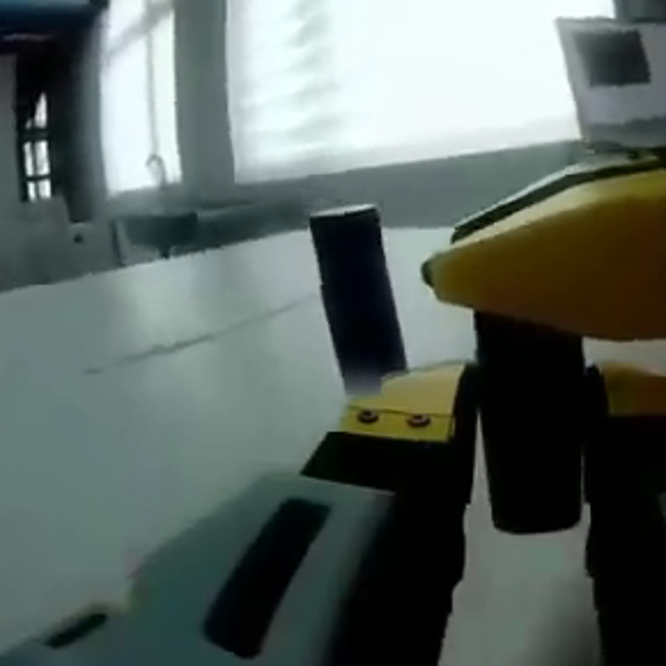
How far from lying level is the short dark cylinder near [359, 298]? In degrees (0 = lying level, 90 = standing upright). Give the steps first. Ends: lower [375, 388]; upper [347, 207]
Axis, upper to lower (right, down, forward): (0.15, 0.94, 0.30)
Up: (-0.20, -0.93, -0.32)
Result: 87 degrees
